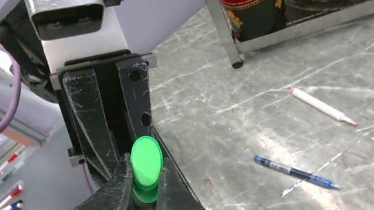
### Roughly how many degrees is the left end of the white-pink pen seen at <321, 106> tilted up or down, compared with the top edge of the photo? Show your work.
Ends: left <290, 89>; right <356, 124>
Result: Up by 28°.

